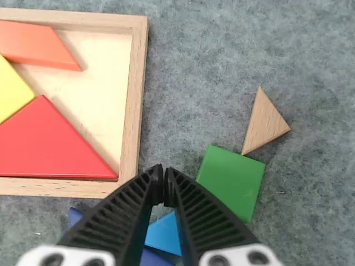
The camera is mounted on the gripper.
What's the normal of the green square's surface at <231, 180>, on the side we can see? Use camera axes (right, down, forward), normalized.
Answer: (0.00, -0.28, -0.96)
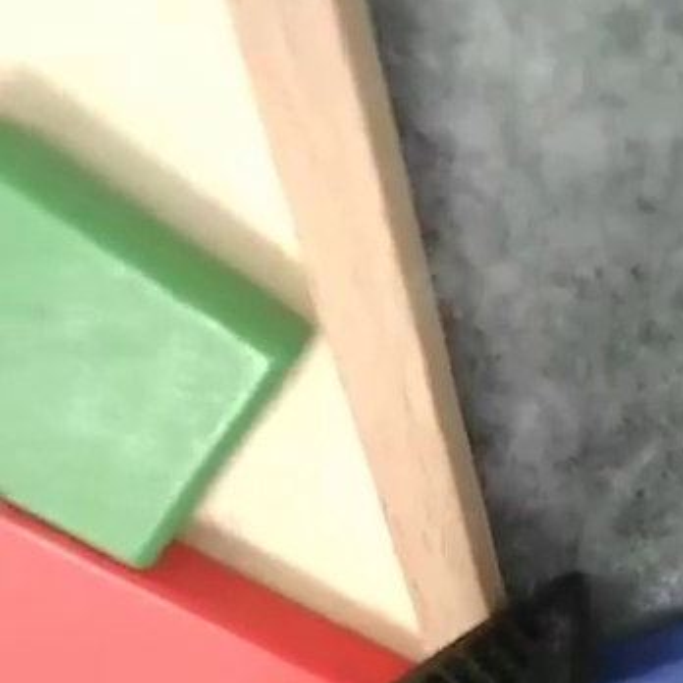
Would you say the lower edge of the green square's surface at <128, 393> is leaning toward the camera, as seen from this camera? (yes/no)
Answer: no
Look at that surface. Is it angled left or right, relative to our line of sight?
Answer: left
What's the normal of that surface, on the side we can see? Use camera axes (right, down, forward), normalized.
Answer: (-0.27, 0.41, -0.87)
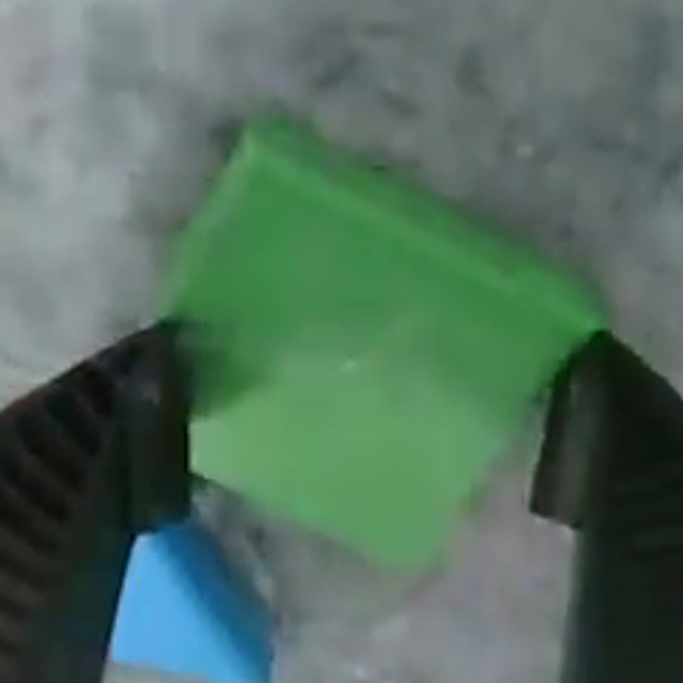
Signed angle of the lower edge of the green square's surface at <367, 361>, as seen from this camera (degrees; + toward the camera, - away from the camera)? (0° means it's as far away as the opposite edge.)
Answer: -35
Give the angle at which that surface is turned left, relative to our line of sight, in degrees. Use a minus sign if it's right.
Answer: 0
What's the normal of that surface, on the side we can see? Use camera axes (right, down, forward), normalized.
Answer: (-0.02, 0.56, -0.83)
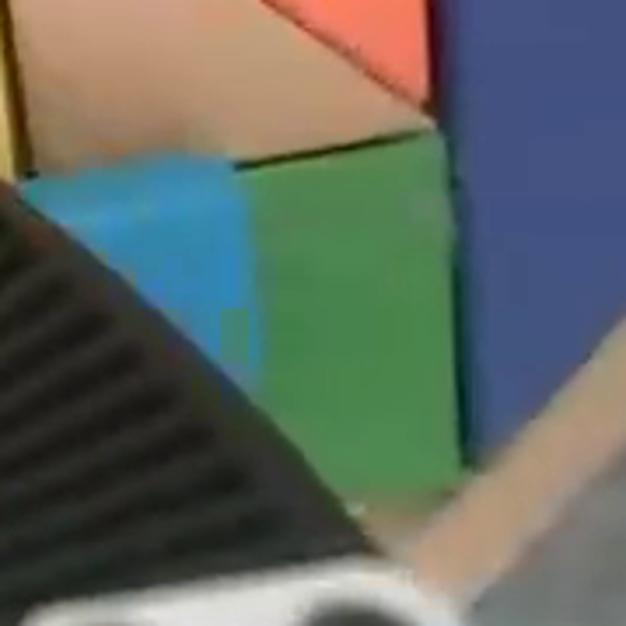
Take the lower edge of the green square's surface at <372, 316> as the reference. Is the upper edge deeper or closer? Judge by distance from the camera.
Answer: closer
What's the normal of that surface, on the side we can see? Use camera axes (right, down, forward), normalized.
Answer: (0.37, 0.48, -0.80)
